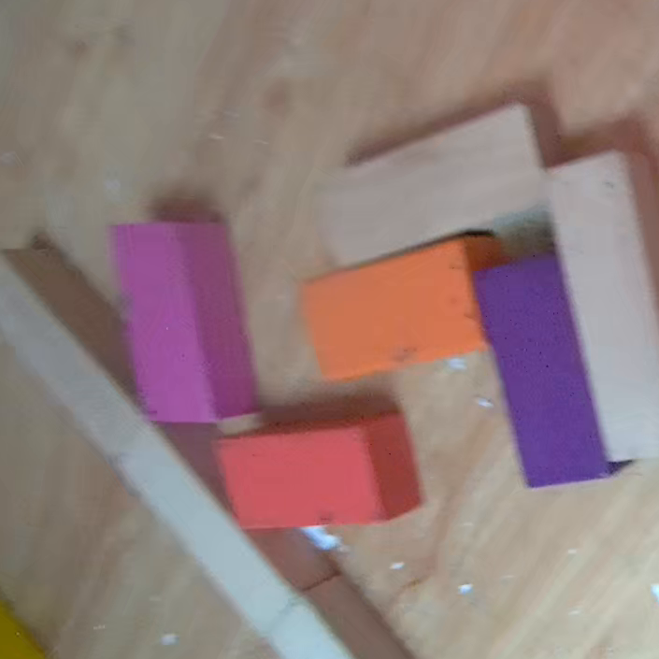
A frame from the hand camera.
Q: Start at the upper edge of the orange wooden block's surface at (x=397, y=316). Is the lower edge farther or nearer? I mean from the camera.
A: Farther.
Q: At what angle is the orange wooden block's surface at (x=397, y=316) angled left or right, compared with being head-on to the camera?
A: Left by 49 degrees.
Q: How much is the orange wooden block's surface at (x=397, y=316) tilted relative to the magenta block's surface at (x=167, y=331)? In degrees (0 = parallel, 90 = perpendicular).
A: 3 degrees.
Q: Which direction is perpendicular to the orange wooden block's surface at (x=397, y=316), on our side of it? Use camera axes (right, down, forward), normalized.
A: [-0.79, 0.12, -0.60]
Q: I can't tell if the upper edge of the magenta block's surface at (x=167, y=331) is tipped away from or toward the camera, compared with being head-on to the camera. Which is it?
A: Toward.
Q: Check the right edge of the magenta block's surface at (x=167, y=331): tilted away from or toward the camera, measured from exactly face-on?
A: Toward.
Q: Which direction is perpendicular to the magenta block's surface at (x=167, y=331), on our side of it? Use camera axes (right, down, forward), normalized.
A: [-0.76, 0.15, -0.63]
